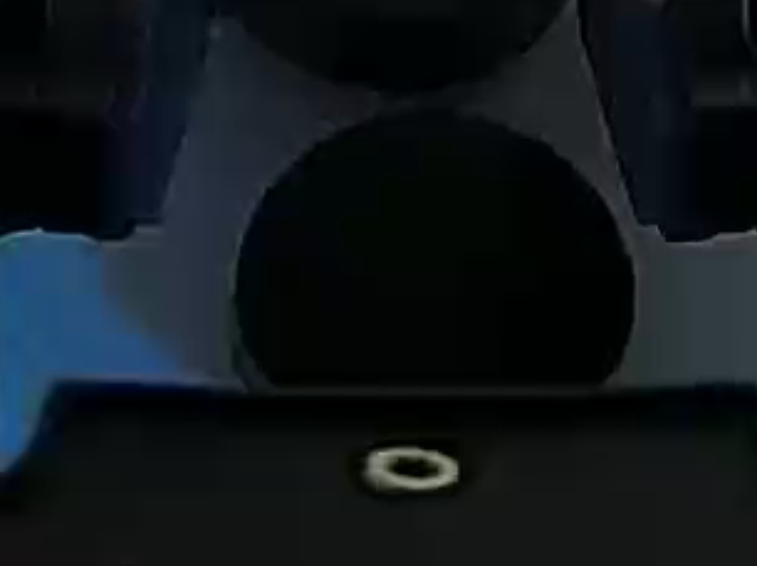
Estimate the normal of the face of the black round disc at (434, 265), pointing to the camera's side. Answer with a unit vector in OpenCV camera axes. (0.04, -0.28, -0.96)
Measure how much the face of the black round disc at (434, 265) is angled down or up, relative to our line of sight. 17 deg up
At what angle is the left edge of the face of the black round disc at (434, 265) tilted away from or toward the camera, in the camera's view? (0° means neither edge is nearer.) 4 deg toward
